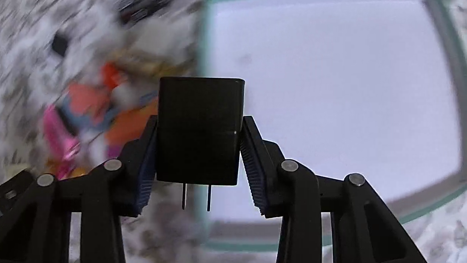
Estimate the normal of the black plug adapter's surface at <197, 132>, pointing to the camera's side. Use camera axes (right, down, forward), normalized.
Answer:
[0.00, 0.08, -1.00]
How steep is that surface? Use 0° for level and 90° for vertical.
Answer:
14°
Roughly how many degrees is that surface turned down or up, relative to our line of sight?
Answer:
down by 5°
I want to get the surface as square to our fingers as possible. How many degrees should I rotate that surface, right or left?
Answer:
turn it right by 10°
